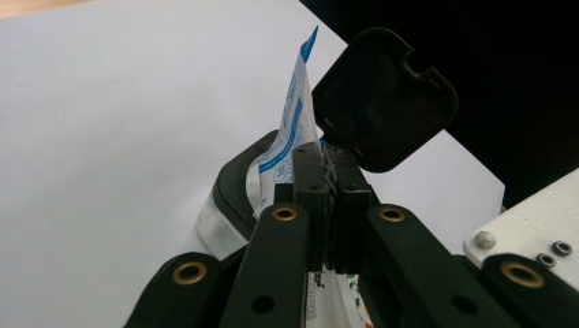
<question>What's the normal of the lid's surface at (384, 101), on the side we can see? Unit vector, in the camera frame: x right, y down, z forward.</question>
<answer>(-0.46, 0.34, -0.82)</answer>
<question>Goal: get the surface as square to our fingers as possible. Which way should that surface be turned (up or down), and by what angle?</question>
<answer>turn it up by 5°</answer>
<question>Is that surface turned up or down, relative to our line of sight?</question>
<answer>down</answer>
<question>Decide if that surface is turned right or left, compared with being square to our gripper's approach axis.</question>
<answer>left</answer>
